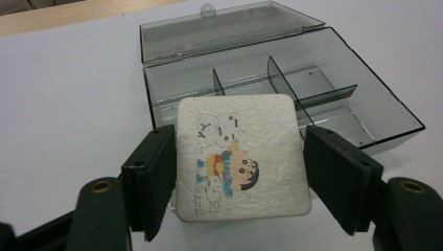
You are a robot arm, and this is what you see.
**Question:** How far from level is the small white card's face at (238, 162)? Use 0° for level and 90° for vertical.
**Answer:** 16°

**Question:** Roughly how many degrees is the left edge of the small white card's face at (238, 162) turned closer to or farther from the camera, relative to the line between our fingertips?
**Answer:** Closer by 1°

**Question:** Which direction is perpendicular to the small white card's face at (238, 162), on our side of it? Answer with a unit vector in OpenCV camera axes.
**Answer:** (0.02, -0.28, -0.96)

